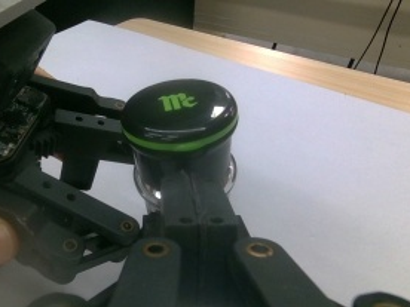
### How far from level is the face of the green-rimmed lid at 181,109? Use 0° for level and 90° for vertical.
5 degrees

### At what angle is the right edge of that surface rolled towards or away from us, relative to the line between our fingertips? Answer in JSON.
{"direction": "towards", "degrees": 7}

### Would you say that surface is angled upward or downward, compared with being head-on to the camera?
up

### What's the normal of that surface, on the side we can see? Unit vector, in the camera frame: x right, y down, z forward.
x=-0.01, y=-0.71, z=-0.70

